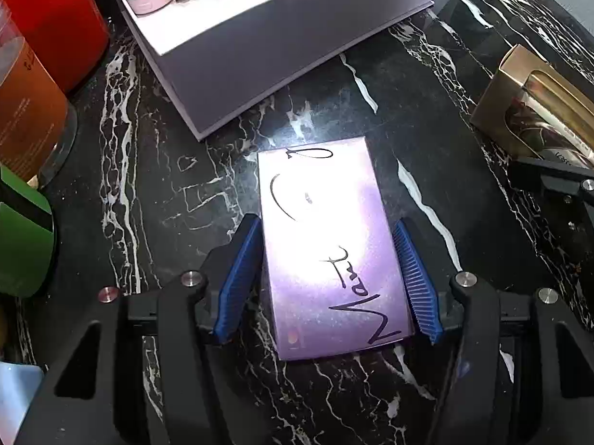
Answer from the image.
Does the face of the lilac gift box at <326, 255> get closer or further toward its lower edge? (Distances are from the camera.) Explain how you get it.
Normal (right, down, forward): [-0.07, -0.30, -0.95]
Result: closer
